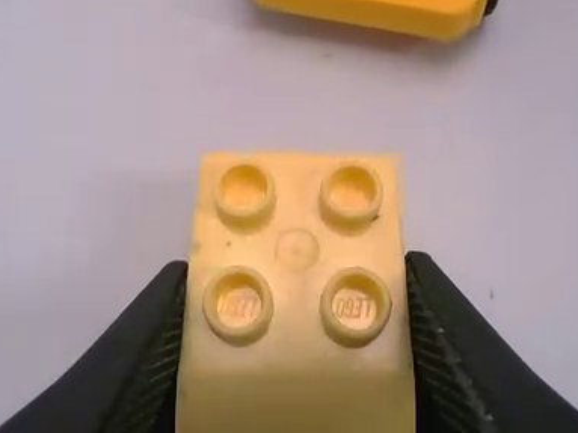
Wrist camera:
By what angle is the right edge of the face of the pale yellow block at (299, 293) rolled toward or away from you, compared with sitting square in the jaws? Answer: 0°
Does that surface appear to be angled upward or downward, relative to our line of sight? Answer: up
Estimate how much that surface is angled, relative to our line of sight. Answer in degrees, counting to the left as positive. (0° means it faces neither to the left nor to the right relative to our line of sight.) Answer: 0
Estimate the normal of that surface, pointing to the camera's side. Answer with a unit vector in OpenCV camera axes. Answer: (-0.01, -0.35, -0.94)
